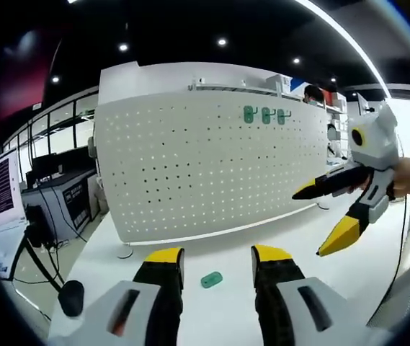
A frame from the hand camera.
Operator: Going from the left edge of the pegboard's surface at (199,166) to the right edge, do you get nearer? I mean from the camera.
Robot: No
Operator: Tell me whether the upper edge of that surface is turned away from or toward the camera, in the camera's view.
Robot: Toward the camera
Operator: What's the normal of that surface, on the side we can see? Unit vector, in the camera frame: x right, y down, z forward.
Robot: (0.20, 0.22, -0.95)
